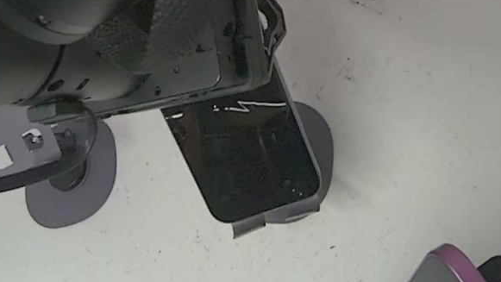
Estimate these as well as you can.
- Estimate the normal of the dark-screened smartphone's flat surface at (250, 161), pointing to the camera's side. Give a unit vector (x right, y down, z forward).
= (0.01, 0.54, -0.84)
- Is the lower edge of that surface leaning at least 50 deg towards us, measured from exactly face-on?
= No.
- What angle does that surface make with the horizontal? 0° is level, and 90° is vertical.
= 54 deg.
